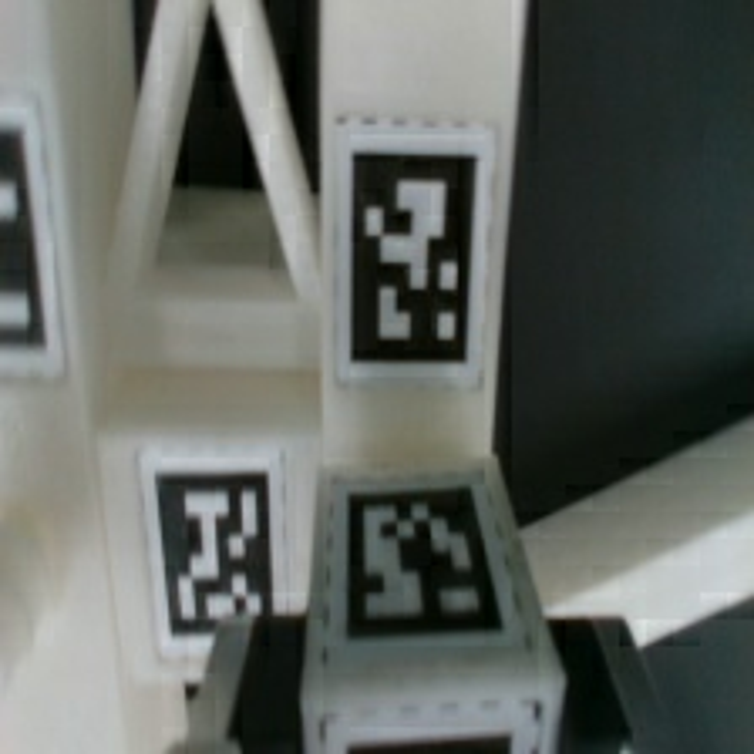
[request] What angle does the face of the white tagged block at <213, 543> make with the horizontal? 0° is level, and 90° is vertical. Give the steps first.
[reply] Normal (right, down, forward): x=0.04, y=0.42, z=-0.91
Up: x=0.03, y=0.41, z=-0.91
Result: 1 deg.
